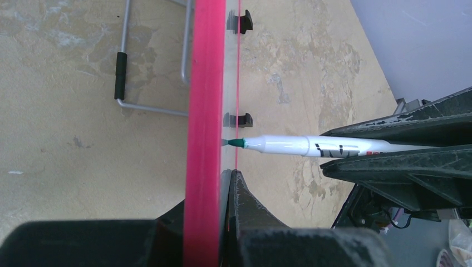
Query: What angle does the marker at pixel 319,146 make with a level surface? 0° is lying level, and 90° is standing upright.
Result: 41 deg.
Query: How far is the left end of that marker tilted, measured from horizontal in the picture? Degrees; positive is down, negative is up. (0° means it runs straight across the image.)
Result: -2
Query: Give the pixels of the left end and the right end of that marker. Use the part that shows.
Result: 227,142 and 435,150
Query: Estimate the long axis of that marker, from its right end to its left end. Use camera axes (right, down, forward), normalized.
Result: [-0.99, -0.03, 0.15]
